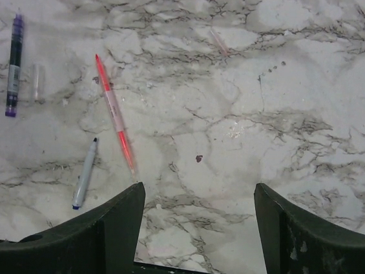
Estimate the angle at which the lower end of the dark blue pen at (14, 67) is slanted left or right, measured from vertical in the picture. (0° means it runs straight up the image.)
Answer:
Left by 5°
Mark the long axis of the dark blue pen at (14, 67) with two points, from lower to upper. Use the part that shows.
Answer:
(10, 116) and (19, 13)
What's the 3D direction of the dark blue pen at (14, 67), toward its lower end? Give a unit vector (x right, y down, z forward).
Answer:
(-0.10, 0.99, -0.05)
